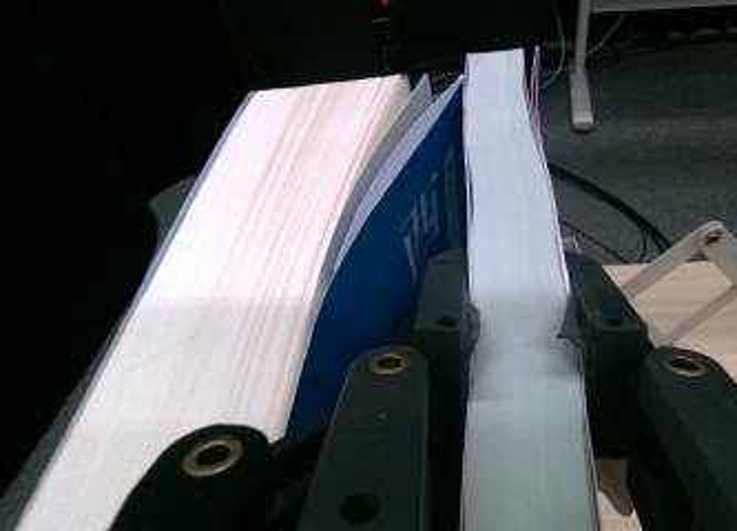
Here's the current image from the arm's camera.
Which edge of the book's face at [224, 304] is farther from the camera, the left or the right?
The left edge.
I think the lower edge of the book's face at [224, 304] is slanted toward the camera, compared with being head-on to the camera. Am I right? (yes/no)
Yes.
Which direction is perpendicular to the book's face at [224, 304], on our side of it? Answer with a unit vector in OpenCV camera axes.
x=-0.22, y=-0.66, z=-0.72
